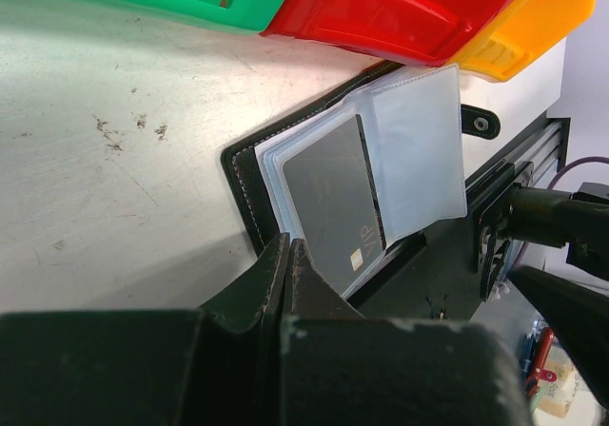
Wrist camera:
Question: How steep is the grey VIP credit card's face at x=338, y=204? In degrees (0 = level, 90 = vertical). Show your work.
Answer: Normal (right, down, forward): x=0.71, y=0.17, z=-0.68
Up: x=0.73, y=0.17, z=-0.66
Result: 2 deg

